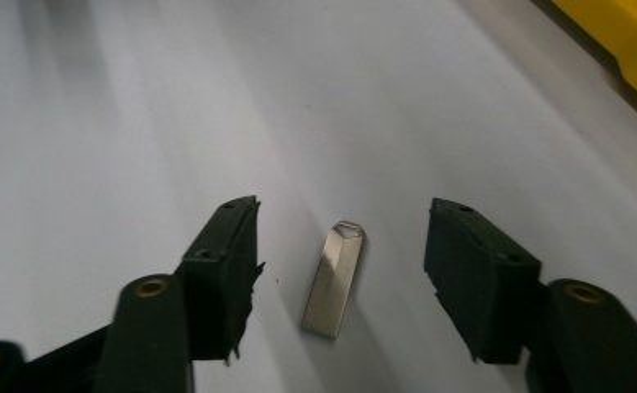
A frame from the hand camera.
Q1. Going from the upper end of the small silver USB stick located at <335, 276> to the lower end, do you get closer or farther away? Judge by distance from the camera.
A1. closer

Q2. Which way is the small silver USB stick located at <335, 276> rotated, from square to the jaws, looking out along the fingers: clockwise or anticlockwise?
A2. clockwise

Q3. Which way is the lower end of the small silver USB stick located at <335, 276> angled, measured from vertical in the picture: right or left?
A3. left

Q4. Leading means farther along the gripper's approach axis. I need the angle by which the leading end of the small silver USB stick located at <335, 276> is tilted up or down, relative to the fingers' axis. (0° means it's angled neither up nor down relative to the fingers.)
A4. up by 47 degrees

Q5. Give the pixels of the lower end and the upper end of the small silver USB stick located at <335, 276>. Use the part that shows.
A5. <318, 334> and <350, 222>

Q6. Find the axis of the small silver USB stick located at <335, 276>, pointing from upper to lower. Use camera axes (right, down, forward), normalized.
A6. (-0.29, 0.86, -0.42)

